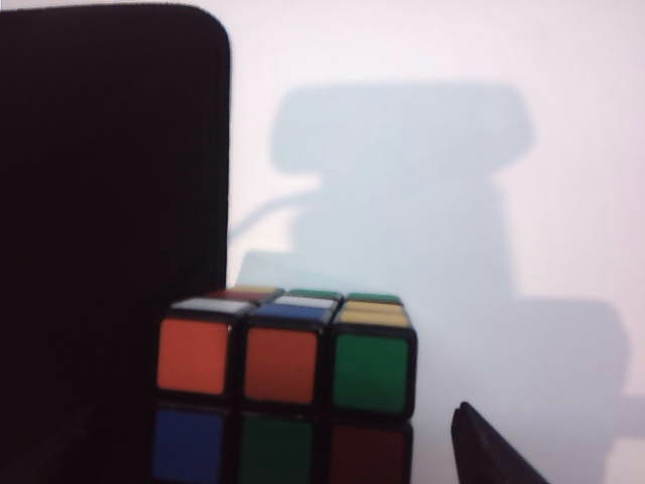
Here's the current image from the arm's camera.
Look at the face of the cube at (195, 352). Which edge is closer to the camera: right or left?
The right edge
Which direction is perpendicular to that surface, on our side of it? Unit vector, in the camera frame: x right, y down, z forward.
(-0.12, 0.01, -0.99)
